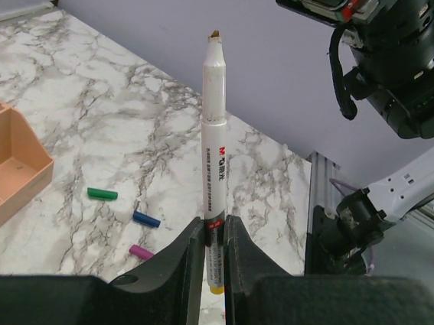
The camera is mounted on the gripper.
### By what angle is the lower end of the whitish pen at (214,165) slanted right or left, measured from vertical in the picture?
0 deg

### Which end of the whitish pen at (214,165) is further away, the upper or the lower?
lower

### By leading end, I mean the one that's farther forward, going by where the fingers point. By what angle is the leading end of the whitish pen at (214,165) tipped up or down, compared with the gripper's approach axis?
68 deg up

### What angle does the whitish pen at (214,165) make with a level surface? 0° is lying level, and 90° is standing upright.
58 deg

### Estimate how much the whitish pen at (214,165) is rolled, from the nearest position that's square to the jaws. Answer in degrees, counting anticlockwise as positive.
-1

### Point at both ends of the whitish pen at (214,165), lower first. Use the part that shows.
(215,294) and (214,30)

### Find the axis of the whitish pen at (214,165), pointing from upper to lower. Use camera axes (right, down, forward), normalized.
[0.00, 0.92, 0.40]

